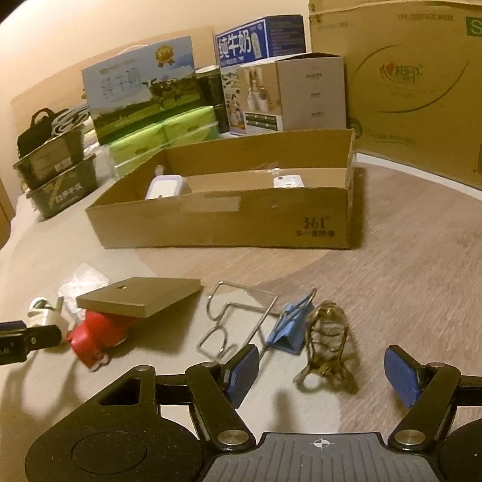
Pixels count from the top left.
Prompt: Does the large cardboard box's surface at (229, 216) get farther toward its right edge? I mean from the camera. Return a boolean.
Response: False

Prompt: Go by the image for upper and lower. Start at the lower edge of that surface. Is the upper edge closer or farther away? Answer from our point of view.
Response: Closer.

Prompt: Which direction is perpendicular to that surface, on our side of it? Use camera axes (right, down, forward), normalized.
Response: [-0.31, 0.60, -0.74]

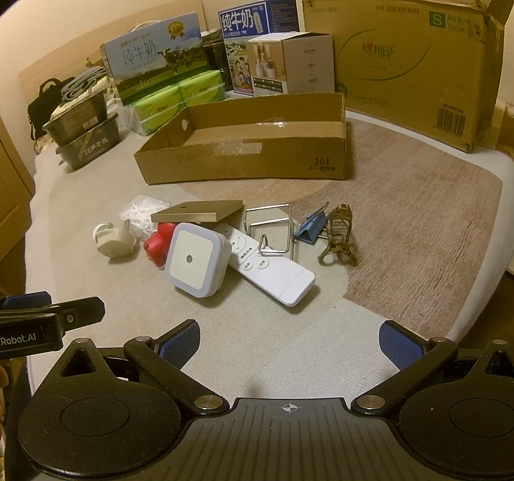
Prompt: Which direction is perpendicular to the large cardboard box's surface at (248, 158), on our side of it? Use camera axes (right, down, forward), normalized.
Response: [-0.22, 0.74, -0.64]

